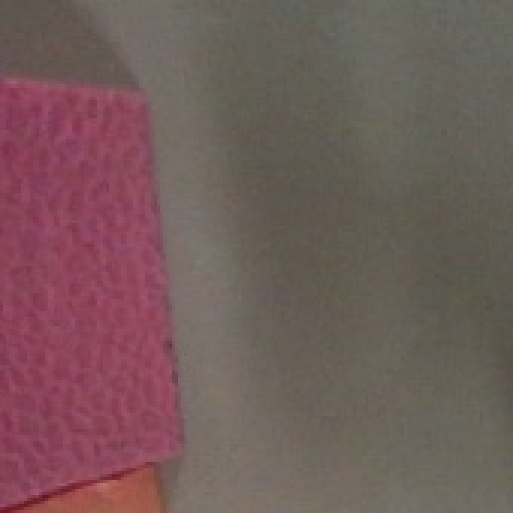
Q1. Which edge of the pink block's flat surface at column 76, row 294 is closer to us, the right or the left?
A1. The left edge

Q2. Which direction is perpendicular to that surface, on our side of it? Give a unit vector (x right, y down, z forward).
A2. x=0.85, y=-0.02, z=-0.53

